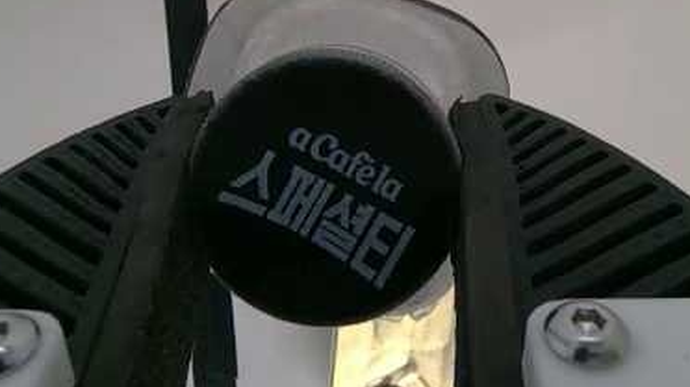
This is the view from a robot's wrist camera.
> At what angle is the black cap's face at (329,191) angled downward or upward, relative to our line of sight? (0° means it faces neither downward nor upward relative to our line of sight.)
15° down
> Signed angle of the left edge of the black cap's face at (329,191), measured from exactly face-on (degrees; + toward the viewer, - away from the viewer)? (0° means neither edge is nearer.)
-5
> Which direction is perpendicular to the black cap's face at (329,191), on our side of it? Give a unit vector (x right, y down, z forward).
x=-0.07, y=0.27, z=-0.96
